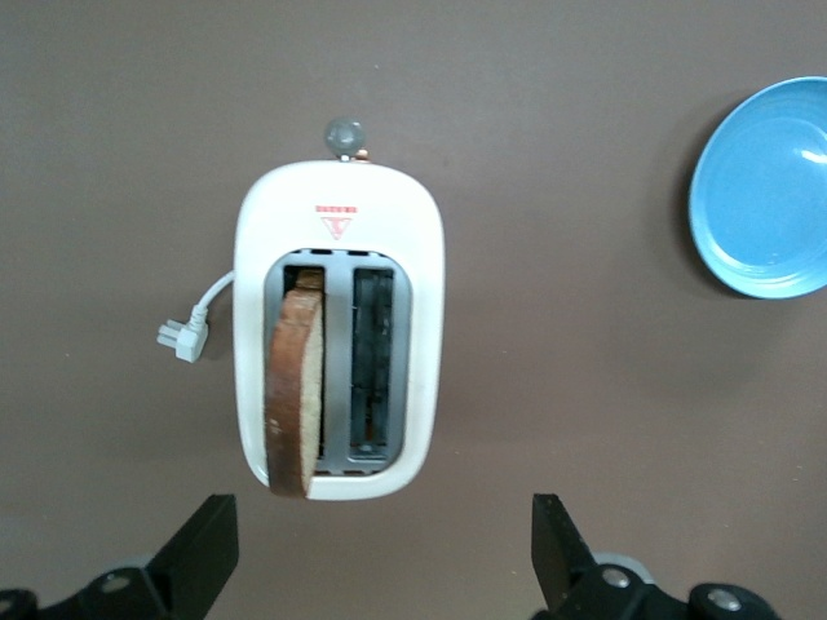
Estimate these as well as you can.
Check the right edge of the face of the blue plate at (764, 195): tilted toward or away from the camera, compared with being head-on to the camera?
Away from the camera
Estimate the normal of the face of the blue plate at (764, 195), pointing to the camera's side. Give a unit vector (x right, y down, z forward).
(0.09, 0.22, -0.97)
